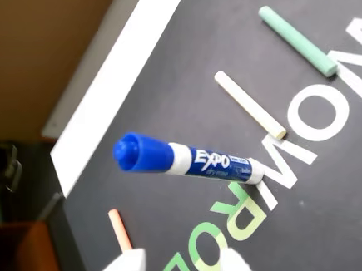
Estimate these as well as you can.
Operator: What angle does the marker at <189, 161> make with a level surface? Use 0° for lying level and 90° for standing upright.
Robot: 88°.
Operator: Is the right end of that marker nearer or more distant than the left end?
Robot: More distant.
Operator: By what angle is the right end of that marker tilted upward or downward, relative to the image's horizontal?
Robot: 9° down.
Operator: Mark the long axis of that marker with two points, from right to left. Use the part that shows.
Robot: <263, 173> and <113, 149>
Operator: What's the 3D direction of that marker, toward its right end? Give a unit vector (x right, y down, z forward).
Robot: x=0.70, y=0.17, z=0.70
